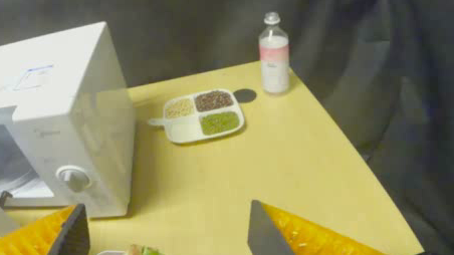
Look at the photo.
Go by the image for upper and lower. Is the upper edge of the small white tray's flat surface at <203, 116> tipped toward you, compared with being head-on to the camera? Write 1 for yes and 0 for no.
0
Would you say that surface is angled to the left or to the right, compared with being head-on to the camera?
left
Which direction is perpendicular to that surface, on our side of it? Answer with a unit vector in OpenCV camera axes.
x=-0.15, y=-0.66, z=-0.74
